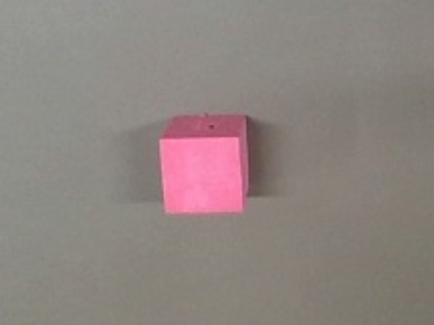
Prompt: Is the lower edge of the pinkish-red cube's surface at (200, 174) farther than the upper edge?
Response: yes

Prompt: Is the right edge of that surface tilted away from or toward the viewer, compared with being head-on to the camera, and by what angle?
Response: 10 degrees toward the viewer

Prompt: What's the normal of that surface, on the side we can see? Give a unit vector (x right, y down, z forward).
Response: x=-0.14, y=0.32, z=-0.94

